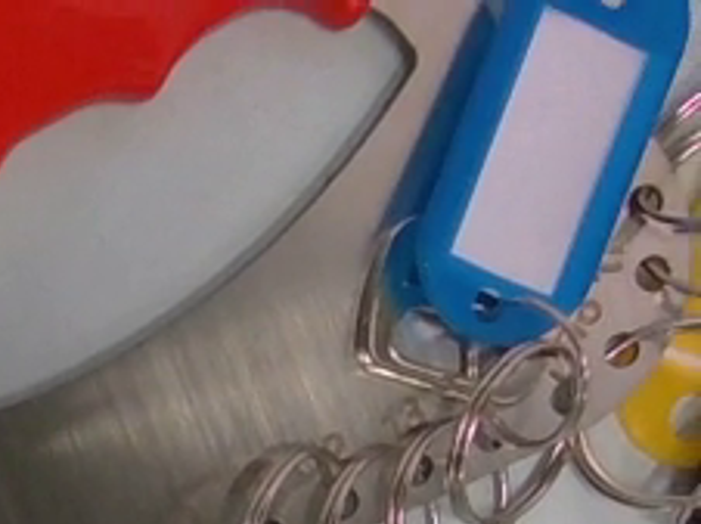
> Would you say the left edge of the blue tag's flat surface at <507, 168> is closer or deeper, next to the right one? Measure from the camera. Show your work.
Normal (right, down, forward): (0.53, -0.24, -0.81)
Result: closer
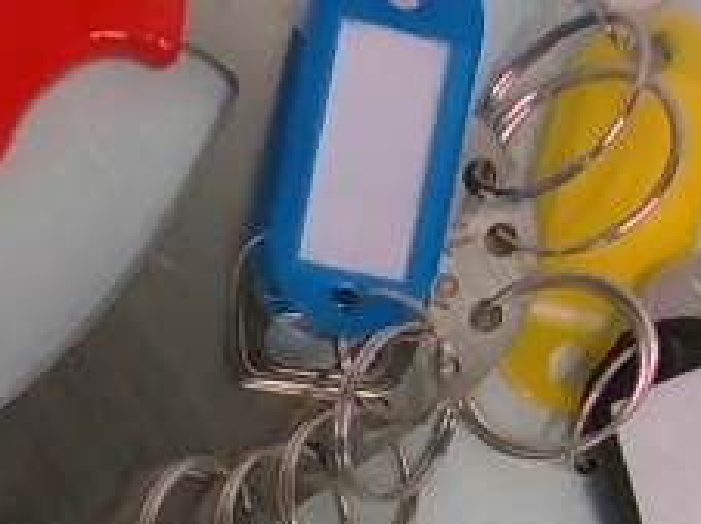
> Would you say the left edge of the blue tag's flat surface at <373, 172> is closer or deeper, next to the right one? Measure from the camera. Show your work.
Normal (right, down, forward): (0.33, -0.29, -0.90)
Result: closer
